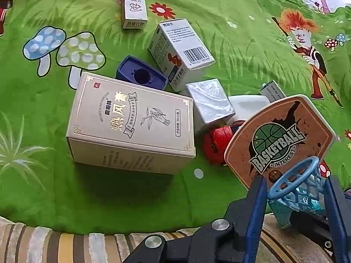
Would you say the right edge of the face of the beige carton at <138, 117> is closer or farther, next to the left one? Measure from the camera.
Farther
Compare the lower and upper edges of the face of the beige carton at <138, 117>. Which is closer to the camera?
Lower
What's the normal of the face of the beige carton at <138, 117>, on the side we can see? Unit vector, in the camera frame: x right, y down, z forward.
(0.34, -0.41, -0.85)
